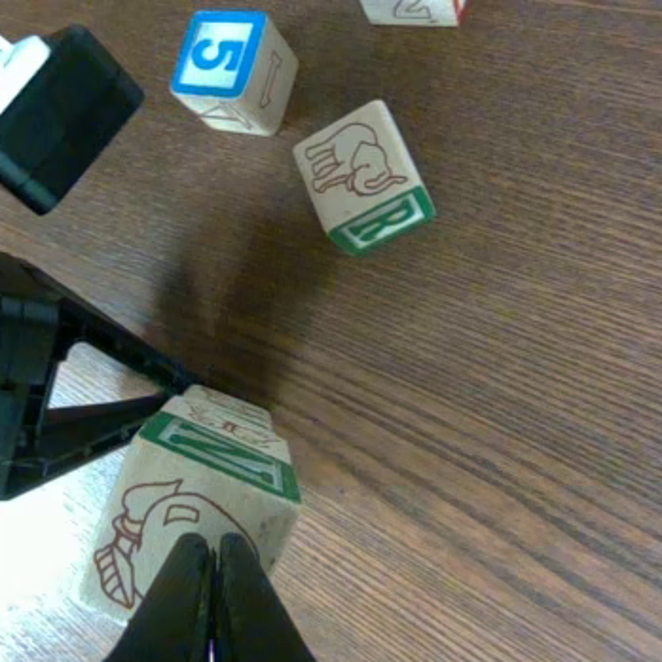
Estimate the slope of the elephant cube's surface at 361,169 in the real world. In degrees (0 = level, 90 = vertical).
0°
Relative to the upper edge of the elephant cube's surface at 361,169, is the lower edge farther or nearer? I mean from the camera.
nearer
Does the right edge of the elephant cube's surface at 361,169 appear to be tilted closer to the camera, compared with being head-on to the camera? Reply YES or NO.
YES
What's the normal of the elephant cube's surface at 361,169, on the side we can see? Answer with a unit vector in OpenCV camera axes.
[-0.29, -0.14, -0.95]
